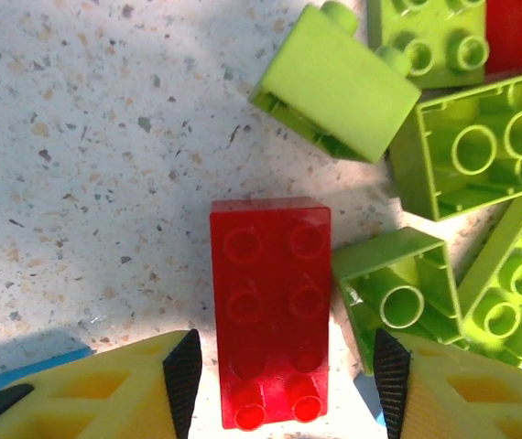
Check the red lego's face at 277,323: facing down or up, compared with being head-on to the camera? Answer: down
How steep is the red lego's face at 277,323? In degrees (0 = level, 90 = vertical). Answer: 1°
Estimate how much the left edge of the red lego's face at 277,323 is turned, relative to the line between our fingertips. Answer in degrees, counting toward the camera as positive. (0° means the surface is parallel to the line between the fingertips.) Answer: 10
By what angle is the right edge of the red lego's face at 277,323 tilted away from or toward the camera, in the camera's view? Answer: away from the camera by 10°
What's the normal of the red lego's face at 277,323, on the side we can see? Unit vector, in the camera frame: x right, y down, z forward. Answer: (0.10, 0.21, -0.97)
